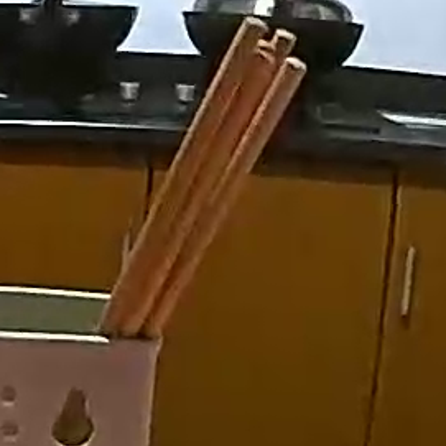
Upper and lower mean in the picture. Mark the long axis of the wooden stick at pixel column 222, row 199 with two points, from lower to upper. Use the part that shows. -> column 146, row 341 and column 298, row 58
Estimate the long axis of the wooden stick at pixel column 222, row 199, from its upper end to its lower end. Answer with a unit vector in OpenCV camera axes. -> x=-0.43, y=0.79, z=0.44
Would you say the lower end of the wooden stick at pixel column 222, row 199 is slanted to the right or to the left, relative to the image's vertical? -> left
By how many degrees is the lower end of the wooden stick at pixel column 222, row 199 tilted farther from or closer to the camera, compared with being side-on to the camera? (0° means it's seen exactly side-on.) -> farther by 26°
